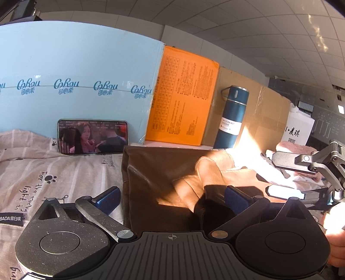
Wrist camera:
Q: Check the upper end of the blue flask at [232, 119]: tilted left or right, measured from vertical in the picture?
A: right
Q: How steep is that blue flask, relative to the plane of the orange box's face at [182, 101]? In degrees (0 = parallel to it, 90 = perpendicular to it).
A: 3°
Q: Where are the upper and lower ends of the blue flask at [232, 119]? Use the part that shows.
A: [241, 87] and [221, 151]
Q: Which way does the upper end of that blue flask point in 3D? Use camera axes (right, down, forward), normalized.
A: (0.23, -0.93, -0.30)
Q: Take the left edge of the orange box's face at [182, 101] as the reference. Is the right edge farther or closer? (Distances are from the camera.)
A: farther
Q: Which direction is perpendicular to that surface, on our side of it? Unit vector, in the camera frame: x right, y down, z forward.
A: (0.26, 0.31, -0.91)
